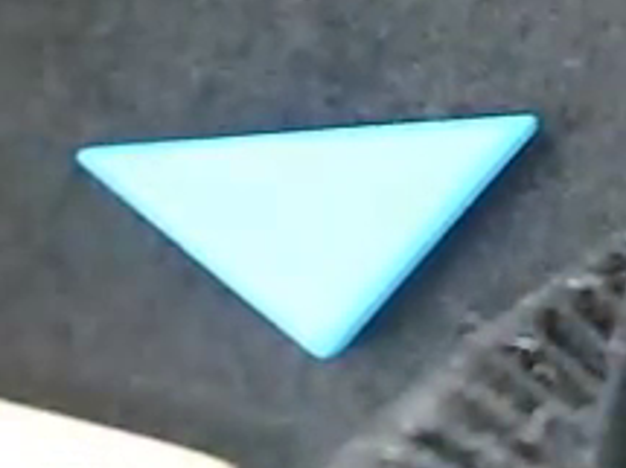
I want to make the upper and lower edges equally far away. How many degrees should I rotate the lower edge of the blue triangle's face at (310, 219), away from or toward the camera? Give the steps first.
Normal (right, down, forward): [-0.21, -0.05, -0.98]
Result: turn it away from the camera by 4 degrees

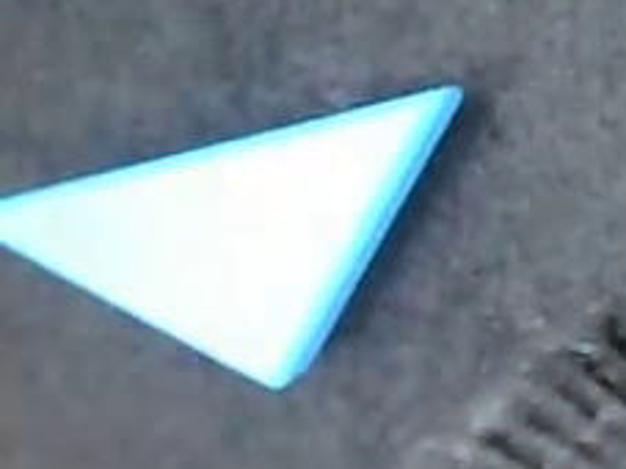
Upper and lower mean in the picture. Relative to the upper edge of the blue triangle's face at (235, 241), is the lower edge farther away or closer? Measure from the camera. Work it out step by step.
Normal (right, down, forward): [-0.35, 0.19, -0.92]
Result: farther away

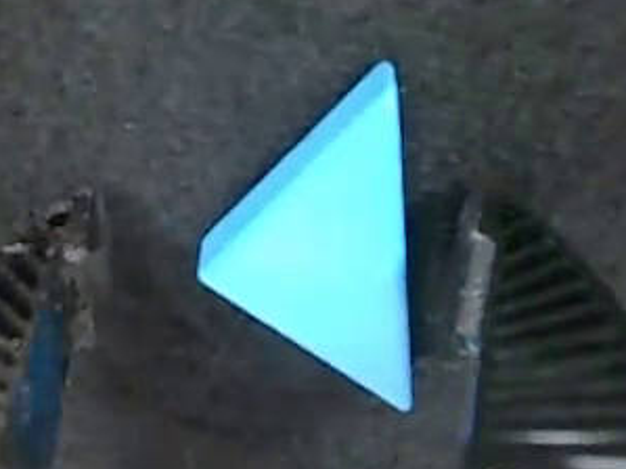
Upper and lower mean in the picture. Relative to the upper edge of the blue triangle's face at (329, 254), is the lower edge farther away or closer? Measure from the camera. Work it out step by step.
Normal (right, down, forward): [-0.07, 0.56, -0.82]
Result: farther away

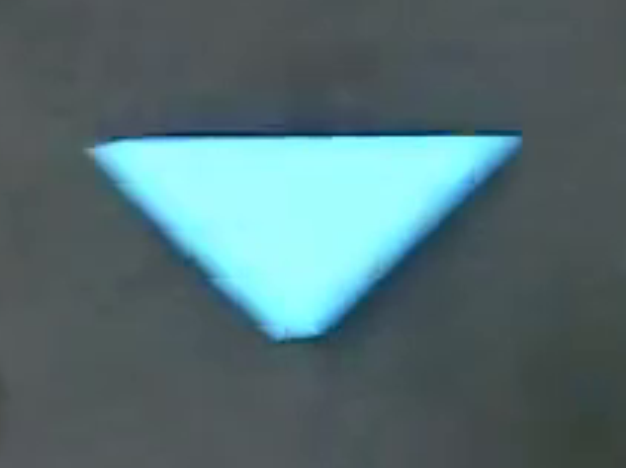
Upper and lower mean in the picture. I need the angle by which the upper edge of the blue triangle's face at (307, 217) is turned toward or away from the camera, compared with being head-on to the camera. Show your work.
Normal (right, down, forward): [0.05, 0.06, -1.00]
Result: toward by 3 degrees

